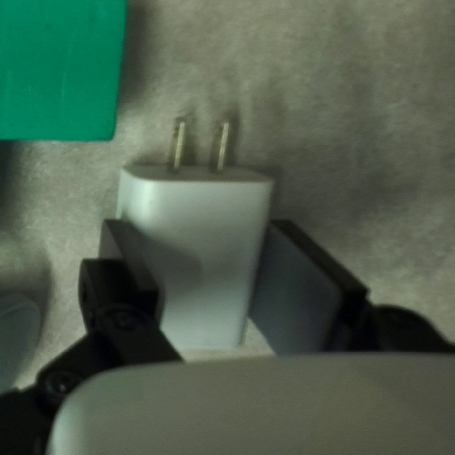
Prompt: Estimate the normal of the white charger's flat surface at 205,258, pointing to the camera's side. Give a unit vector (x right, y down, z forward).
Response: (0.38, 0.30, -0.87)

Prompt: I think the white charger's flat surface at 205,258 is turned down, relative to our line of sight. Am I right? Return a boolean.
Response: True

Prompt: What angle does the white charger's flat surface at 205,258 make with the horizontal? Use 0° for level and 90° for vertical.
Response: 3 deg.

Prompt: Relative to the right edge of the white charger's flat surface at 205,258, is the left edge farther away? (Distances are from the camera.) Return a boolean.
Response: False

